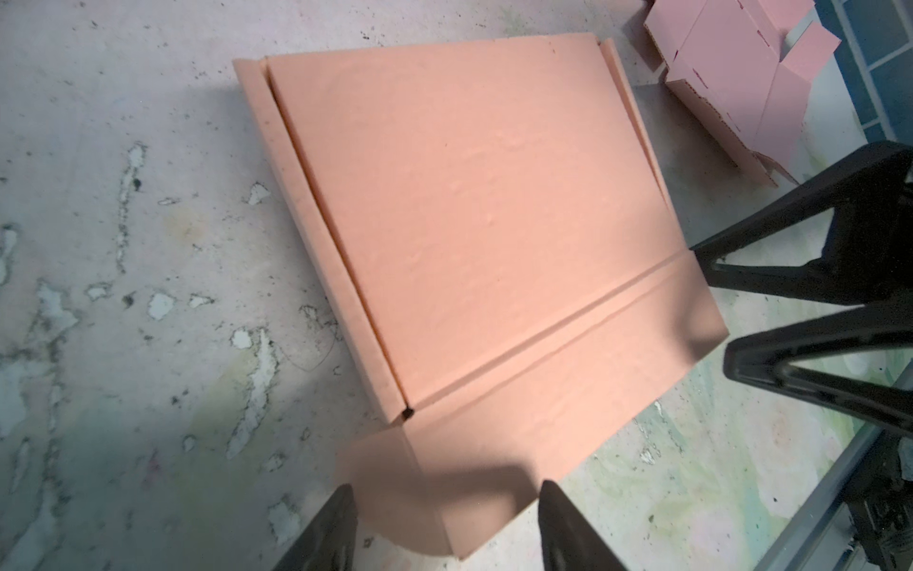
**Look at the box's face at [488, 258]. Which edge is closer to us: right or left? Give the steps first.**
Normal (right, down, forward): (0.38, -0.25, -0.89)
Result: The left edge.

